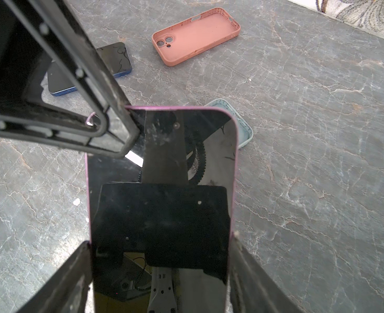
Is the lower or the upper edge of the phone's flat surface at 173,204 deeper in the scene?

the lower edge

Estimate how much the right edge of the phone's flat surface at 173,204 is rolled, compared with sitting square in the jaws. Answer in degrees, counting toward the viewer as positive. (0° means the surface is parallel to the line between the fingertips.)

0

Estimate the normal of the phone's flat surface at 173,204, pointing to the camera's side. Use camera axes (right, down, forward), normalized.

[0.20, 0.21, -0.96]

